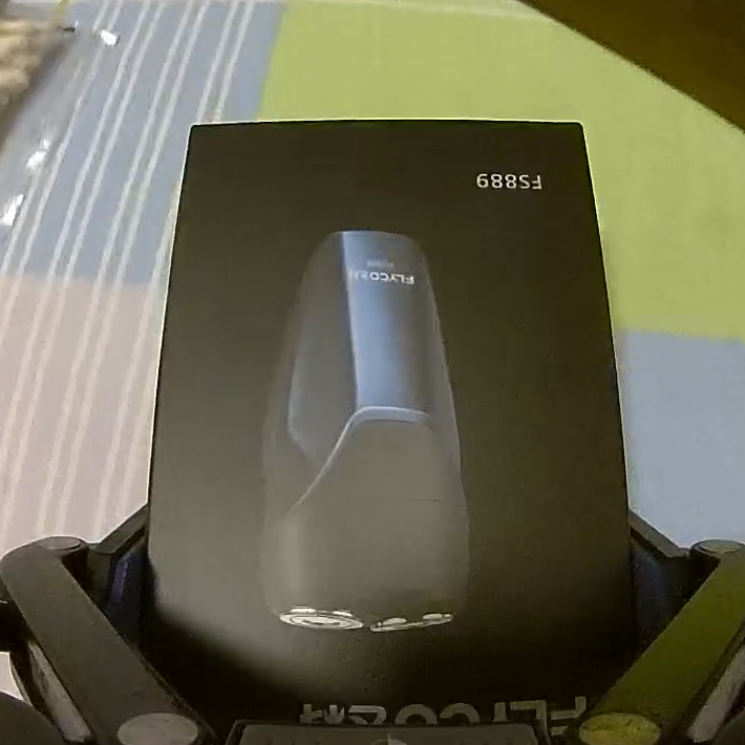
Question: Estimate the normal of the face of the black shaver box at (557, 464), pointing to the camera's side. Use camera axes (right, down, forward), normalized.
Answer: [0.00, -0.31, -0.95]

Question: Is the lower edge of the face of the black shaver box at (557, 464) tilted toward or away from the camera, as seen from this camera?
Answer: toward

